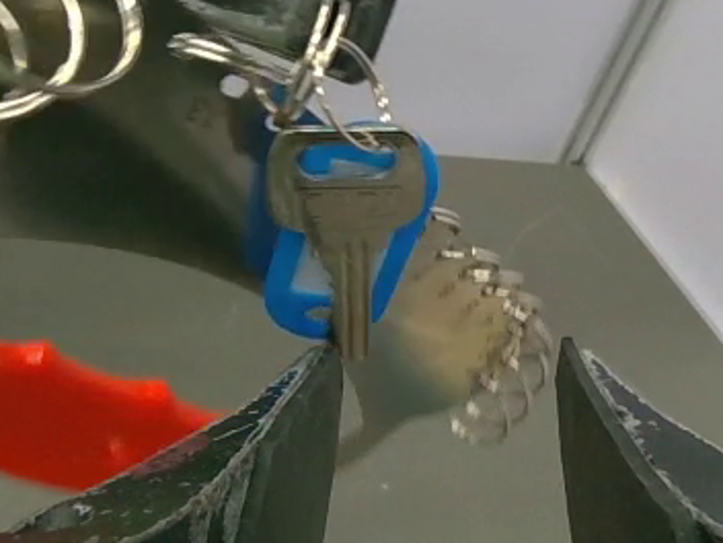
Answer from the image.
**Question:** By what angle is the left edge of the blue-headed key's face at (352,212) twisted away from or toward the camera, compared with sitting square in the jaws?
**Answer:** Toward the camera by 9°

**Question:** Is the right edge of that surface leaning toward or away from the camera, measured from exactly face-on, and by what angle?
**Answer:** Away from the camera by 2°

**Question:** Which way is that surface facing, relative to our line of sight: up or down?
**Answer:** Down

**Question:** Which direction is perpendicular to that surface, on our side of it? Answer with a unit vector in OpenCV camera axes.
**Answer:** [0.05, 0.52, -0.85]

